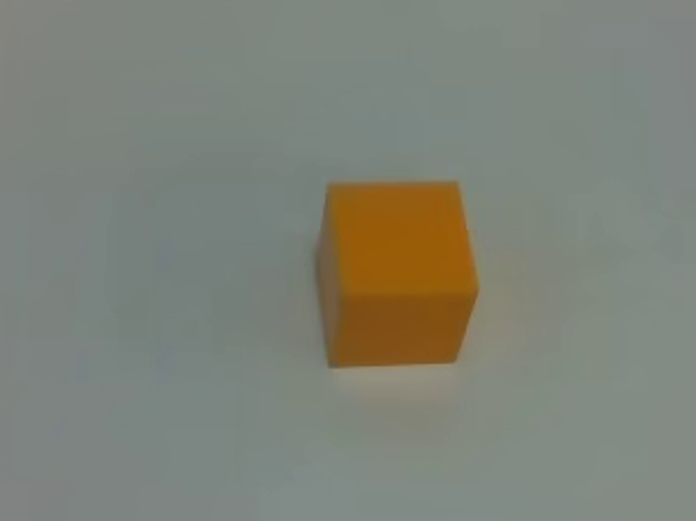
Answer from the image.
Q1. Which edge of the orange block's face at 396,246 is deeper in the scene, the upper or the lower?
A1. Upper.

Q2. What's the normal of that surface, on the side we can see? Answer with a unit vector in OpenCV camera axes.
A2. (0.08, -0.60, -0.80)

